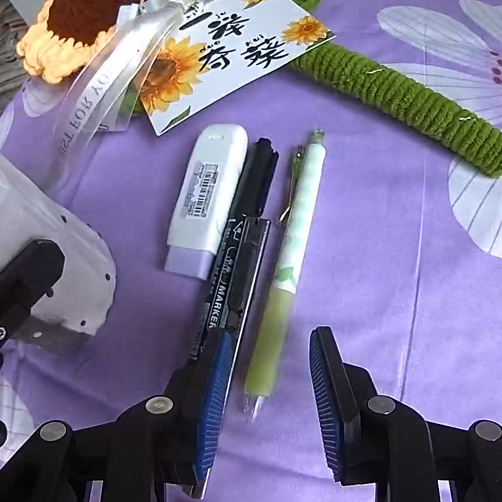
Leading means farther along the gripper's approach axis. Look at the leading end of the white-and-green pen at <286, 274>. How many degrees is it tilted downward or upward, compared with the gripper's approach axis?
Up by 54°.

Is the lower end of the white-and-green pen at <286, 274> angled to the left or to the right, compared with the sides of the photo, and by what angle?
Left by 13°.

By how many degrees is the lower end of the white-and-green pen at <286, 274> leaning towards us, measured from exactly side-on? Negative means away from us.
20

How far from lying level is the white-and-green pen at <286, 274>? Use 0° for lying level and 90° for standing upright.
1°.

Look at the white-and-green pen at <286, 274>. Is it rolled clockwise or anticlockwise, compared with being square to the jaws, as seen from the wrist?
Clockwise.

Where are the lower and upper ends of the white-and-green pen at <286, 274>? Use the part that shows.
<251, 418> and <320, 130>

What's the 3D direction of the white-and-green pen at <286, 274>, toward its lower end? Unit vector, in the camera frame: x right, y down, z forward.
x=-0.25, y=0.91, z=-0.32

